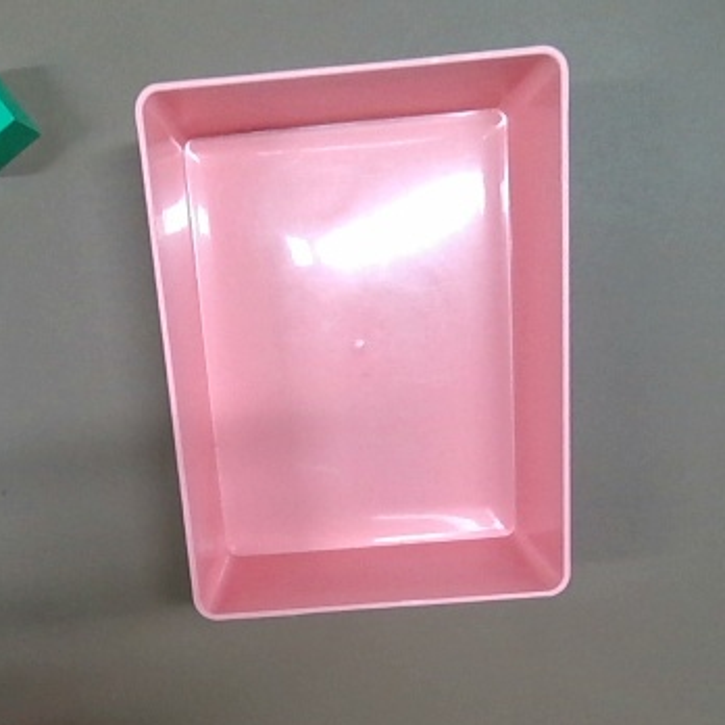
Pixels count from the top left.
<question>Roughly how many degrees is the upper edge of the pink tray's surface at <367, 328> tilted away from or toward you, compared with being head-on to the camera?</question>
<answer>toward me by 3 degrees</answer>
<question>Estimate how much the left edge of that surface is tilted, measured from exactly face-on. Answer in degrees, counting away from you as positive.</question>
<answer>-3</answer>
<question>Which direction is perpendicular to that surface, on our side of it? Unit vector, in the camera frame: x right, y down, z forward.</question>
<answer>(0.04, 0.10, -0.99)</answer>
